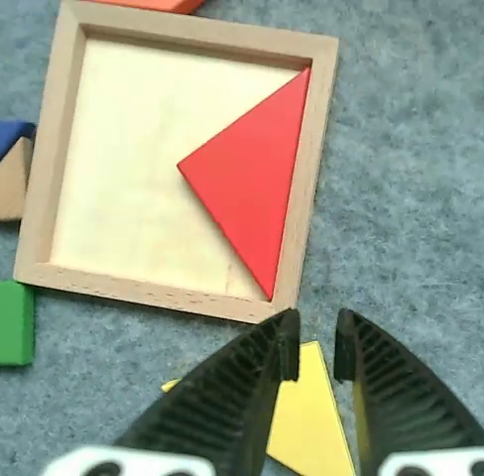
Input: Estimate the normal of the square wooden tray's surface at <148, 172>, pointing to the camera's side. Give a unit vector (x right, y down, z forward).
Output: [-0.24, -0.03, -0.97]
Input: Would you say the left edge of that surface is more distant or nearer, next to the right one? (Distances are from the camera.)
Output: More distant.
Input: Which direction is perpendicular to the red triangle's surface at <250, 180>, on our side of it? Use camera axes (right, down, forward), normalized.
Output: [-0.22, -0.04, -0.97]
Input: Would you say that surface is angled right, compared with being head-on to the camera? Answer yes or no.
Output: No.
